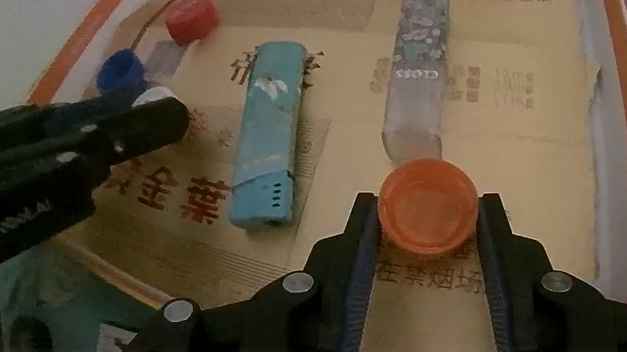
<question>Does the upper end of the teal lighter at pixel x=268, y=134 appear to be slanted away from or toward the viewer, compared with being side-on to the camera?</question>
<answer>away from the viewer</answer>
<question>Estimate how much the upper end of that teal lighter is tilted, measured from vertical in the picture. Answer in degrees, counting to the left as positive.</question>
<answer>-7</answer>
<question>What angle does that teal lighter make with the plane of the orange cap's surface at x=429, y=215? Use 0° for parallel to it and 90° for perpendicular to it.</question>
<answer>14 degrees</answer>
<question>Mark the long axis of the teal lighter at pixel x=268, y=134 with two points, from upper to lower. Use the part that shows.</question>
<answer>x=283, y=39 and x=259, y=229</answer>
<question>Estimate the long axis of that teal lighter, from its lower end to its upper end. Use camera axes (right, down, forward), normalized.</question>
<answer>[0.04, -0.91, 0.42]</answer>
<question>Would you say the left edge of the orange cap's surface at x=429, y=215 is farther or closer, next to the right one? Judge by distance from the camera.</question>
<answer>farther</answer>
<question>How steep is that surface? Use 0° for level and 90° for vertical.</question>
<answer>20 degrees</answer>
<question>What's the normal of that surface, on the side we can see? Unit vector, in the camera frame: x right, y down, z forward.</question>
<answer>[-0.46, -0.15, -0.88]</answer>
